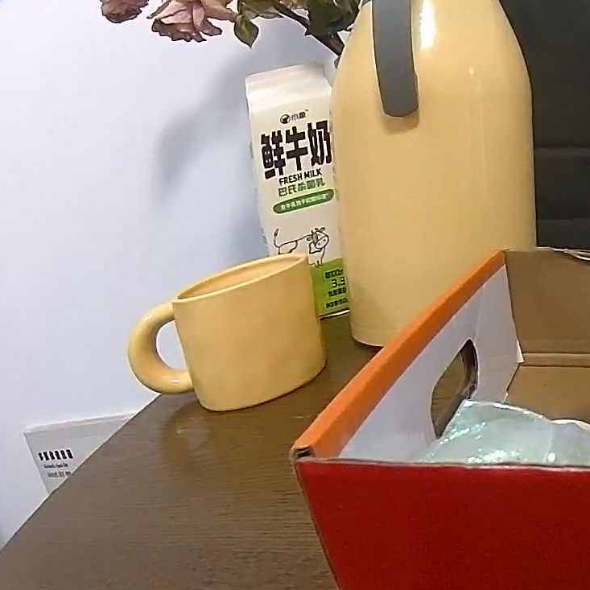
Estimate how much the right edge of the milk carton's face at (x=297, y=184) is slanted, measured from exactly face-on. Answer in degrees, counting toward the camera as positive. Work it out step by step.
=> Normal (right, down, forward): x=0.05, y=0.17, z=-0.98
Result: -3
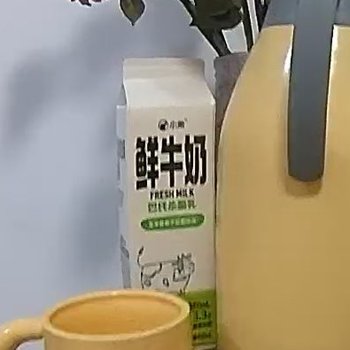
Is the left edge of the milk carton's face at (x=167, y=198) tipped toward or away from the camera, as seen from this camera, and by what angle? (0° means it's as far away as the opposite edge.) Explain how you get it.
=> Normal (right, down, forward): x=0.11, y=0.08, z=-0.99
Result: 6° toward
